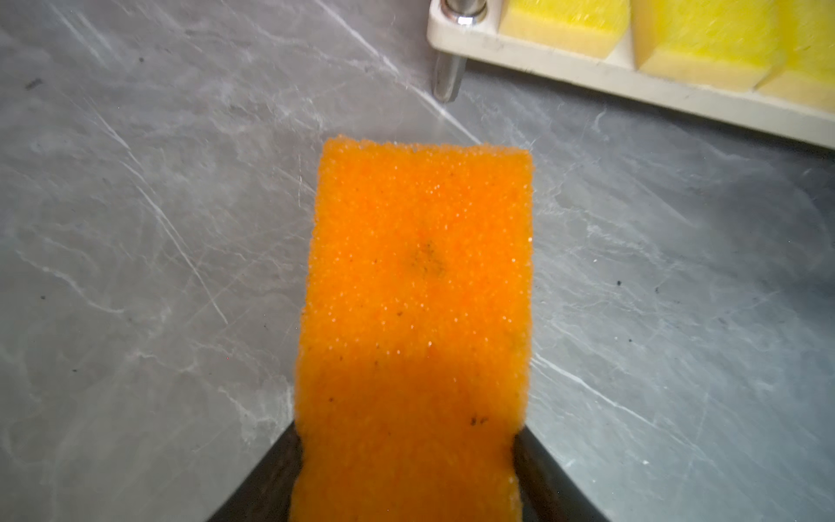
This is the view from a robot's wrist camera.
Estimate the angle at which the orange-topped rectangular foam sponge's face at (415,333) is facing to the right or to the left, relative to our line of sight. To the right by 2 deg
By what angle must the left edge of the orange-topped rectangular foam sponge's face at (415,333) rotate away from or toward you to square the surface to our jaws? 0 deg
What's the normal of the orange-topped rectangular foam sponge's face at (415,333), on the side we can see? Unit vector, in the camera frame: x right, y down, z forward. x=0.05, y=-0.19, z=-0.98
